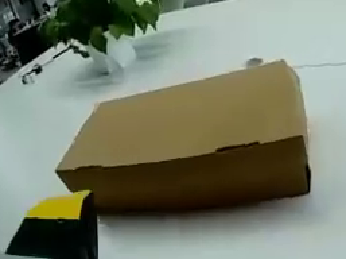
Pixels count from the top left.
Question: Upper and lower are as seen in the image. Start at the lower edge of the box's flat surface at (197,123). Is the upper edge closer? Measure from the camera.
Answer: No.

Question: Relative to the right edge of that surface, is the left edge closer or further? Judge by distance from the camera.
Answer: Further.

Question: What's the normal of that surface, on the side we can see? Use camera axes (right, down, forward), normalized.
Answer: (-0.38, -0.75, -0.54)

